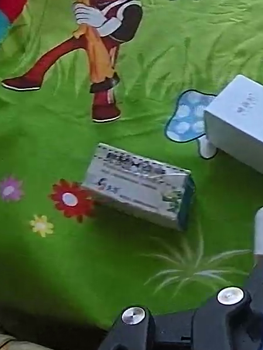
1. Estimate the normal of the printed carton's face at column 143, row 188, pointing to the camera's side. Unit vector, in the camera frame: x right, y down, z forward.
(-0.30, -0.40, -0.87)
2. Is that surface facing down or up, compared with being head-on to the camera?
up
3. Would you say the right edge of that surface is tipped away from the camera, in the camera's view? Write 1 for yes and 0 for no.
0
